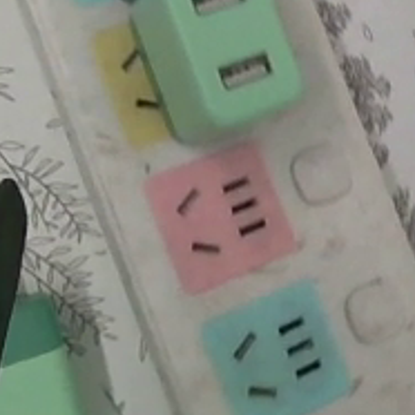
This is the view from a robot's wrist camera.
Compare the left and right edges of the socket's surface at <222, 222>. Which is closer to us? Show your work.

Normal (right, down, forward): (0.18, -0.02, -0.98)
Result: Left.

